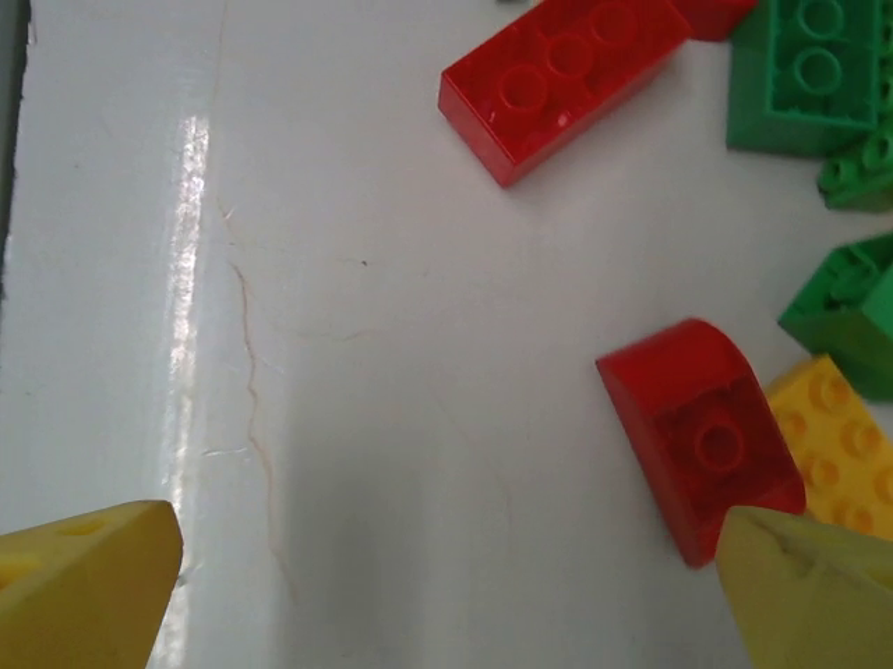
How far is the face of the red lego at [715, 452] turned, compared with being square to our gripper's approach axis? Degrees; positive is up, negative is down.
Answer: 32
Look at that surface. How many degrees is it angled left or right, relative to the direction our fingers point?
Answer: Right by 1 deg.
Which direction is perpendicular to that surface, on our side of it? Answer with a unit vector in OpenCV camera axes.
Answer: x=0.02, y=-0.10, z=-1.00
